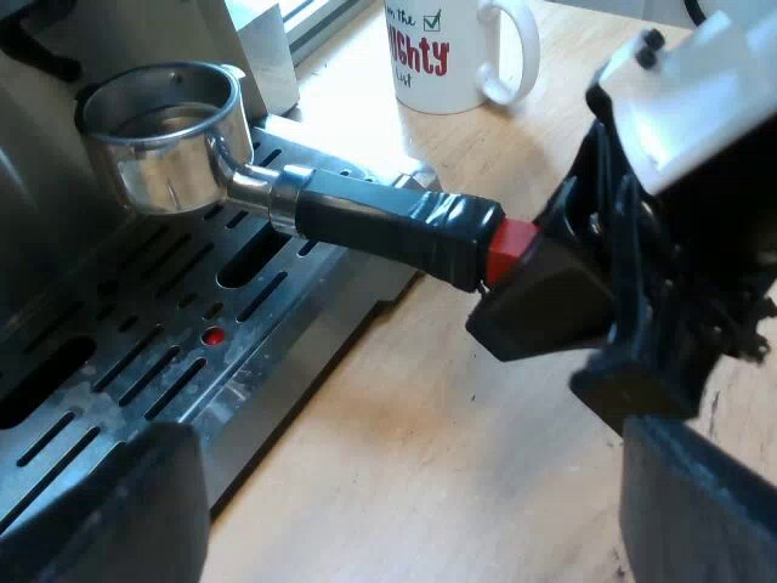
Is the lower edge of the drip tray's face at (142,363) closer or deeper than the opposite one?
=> Closer.
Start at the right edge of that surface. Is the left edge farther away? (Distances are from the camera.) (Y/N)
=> Y
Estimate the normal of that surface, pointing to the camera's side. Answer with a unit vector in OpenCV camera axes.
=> x=-0.09, y=-0.68, z=-0.73
